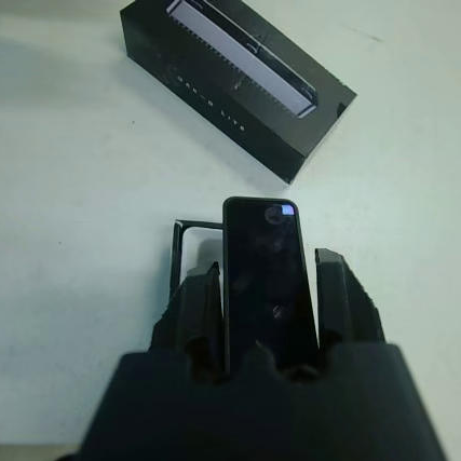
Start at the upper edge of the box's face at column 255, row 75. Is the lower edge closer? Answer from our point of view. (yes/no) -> Yes.
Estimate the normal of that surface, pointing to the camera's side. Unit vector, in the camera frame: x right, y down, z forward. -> x=0.11, y=-0.33, z=-0.94
